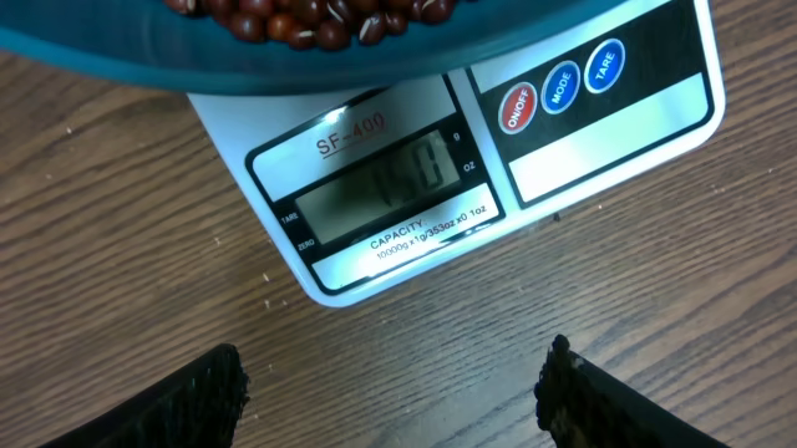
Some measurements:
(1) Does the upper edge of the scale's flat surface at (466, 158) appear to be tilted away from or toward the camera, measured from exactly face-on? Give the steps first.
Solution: Normal (right, down, forward): [0.05, 0.31, -0.95]
Result: toward
